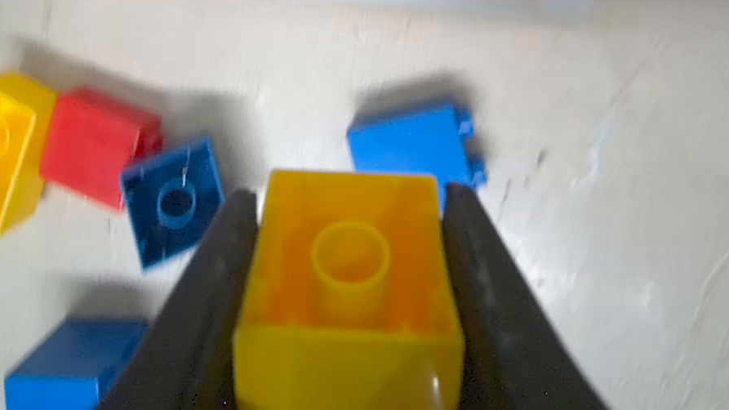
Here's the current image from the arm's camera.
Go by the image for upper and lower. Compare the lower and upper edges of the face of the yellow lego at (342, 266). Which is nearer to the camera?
the lower edge

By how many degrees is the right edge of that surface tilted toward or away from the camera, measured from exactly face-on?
7 degrees away from the camera

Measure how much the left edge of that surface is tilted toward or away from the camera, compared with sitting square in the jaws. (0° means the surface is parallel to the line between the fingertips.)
7 degrees toward the camera

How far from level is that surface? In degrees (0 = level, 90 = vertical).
65 degrees

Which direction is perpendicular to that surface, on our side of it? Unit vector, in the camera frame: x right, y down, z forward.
(0.13, -0.62, -0.77)

